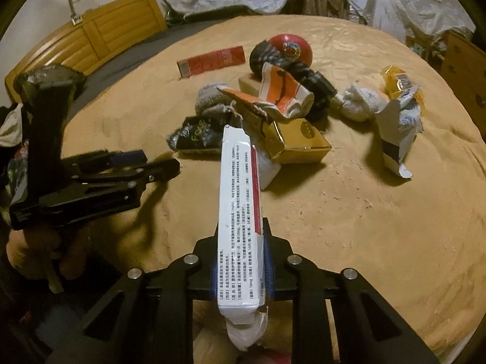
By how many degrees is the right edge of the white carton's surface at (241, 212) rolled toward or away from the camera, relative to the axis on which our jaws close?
Away by 2°
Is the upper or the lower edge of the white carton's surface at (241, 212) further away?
Upper
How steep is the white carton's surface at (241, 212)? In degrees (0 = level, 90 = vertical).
10°
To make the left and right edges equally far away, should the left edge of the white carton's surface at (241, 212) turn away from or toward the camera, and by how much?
Turn it away from the camera by 1°
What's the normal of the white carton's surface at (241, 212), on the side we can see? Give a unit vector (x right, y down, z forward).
[0.03, -0.53, -0.85]
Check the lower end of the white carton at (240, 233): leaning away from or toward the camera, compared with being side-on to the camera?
Toward
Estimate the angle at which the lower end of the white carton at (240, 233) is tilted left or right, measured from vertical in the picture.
0°
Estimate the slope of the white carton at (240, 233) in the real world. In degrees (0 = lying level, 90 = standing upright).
2°
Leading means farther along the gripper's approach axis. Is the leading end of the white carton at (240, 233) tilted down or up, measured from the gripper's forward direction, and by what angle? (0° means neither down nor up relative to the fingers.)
Up by 41°
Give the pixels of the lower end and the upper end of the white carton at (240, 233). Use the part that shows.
(240, 339) and (240, 125)
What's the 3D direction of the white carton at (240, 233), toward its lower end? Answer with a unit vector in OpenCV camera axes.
[0.00, 0.85, -0.53]
